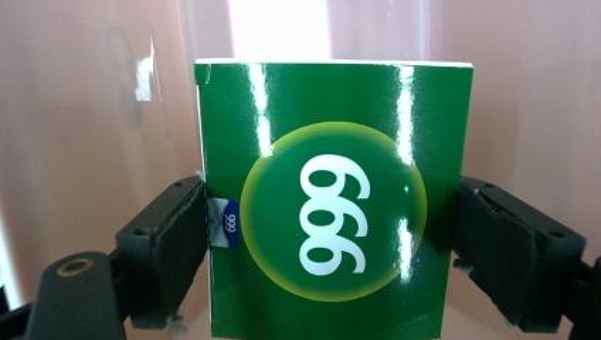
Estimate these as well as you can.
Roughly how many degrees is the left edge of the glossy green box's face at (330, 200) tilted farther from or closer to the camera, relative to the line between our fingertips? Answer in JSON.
{"direction": "farther", "degrees": 3}
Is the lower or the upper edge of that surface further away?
lower
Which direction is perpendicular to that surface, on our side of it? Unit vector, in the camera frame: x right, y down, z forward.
[-0.04, 0.18, -0.98]
